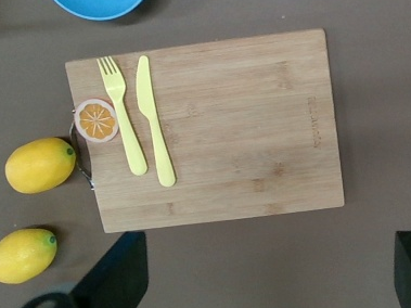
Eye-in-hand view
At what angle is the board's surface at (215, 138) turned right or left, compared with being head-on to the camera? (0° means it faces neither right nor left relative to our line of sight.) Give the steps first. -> Normal (right, down, forward): (-0.20, 0.34, -0.92)
Result: Left by 11°
